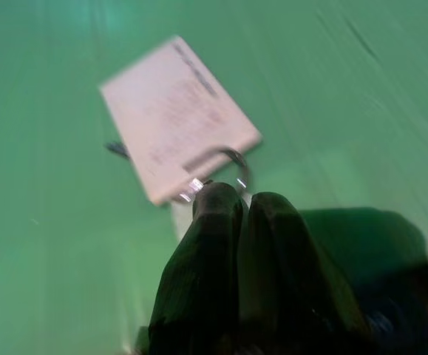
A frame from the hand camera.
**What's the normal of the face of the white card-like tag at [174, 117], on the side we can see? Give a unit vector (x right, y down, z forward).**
(-0.29, -0.36, -0.89)

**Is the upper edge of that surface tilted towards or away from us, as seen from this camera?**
Away.

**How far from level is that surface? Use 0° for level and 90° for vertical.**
2 degrees.

